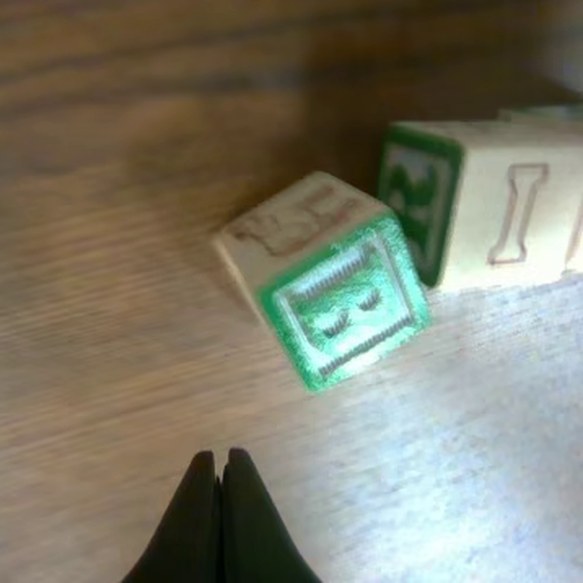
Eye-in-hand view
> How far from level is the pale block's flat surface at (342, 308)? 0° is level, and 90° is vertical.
1°
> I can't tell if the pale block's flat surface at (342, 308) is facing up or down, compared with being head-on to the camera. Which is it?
down
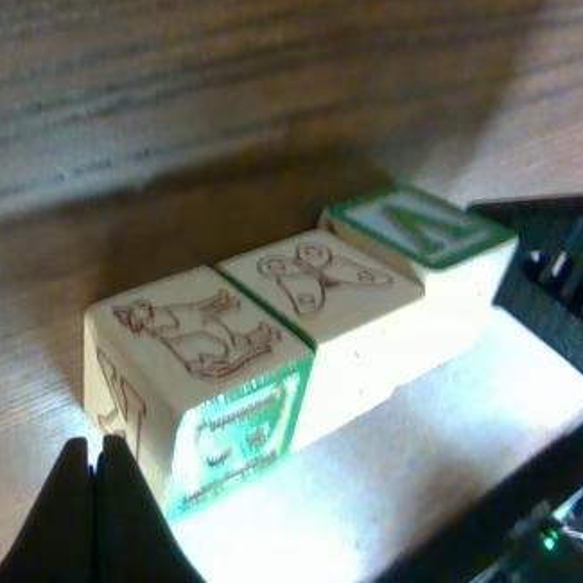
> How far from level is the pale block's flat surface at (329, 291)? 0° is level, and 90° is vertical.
89°
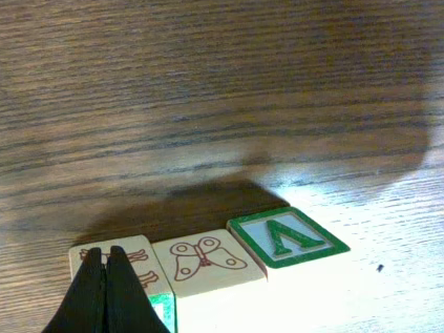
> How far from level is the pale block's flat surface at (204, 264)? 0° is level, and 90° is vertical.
85°
